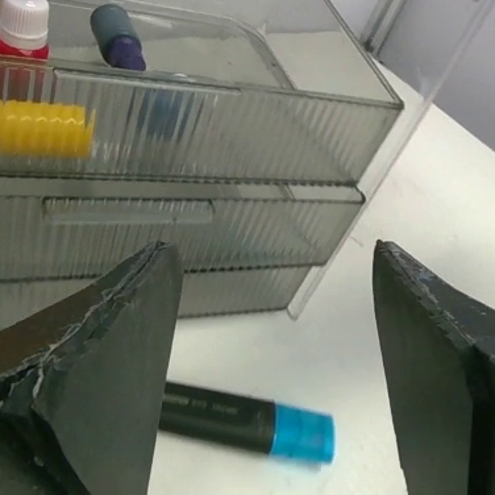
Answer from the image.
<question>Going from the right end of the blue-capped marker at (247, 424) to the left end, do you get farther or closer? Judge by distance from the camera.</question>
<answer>Closer</answer>
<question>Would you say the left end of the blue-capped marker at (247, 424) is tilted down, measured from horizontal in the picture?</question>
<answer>No</answer>
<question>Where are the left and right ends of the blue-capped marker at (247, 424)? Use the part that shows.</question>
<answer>(160, 405) and (335, 442)</answer>
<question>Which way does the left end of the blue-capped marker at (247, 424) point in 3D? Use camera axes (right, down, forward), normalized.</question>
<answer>(-0.96, -0.25, -0.12)</answer>
